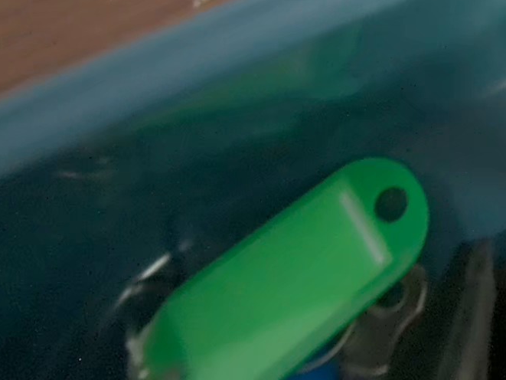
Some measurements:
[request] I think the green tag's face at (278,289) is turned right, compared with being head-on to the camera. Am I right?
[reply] No
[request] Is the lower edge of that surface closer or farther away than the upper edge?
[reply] Farther away
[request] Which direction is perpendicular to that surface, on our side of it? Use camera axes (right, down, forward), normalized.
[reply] x=-0.34, y=0.13, z=-0.93
